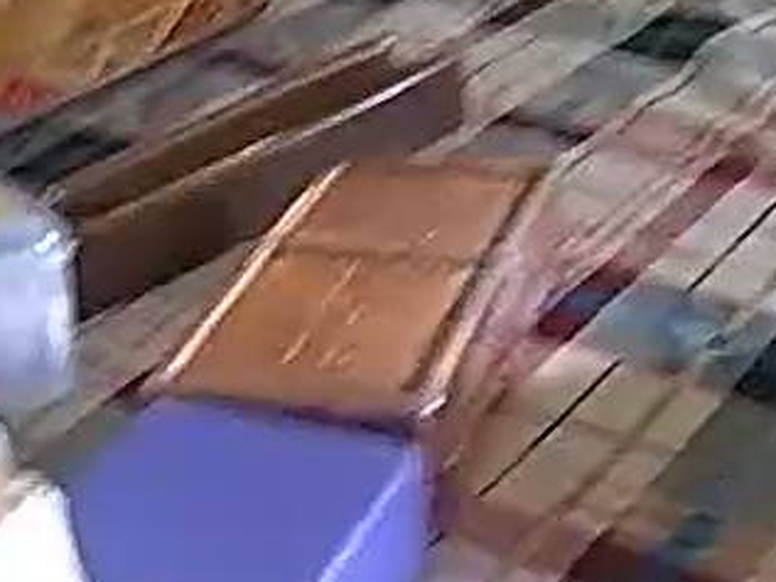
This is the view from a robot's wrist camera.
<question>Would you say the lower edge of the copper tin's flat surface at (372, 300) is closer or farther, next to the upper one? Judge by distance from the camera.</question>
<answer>Closer</answer>
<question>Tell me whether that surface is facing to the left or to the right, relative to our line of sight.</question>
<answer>To the left</answer>
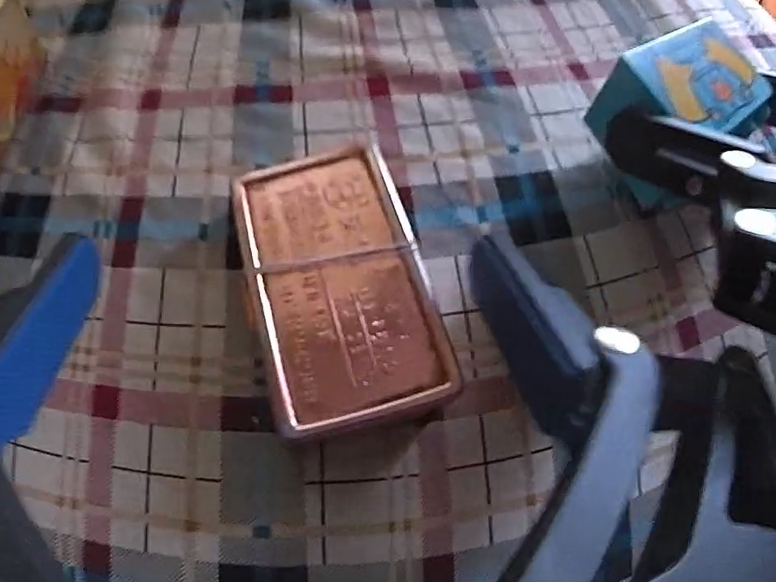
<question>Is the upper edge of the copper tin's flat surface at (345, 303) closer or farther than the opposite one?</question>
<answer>Farther</answer>
